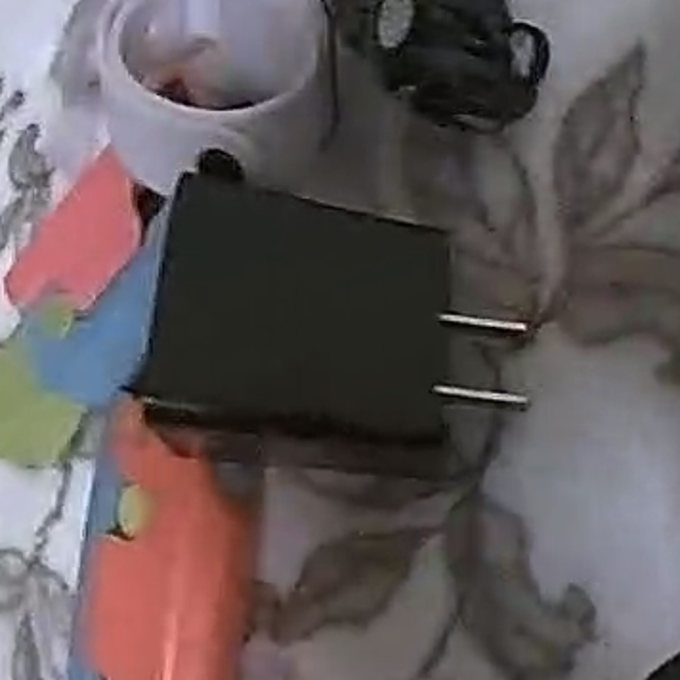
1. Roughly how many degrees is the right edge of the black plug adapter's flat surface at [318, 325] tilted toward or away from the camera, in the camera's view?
5 deg toward
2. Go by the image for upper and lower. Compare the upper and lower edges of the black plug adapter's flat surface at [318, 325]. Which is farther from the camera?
Upper
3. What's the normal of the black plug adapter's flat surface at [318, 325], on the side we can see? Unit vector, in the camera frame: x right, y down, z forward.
x=-0.06, y=-0.28, z=-0.96
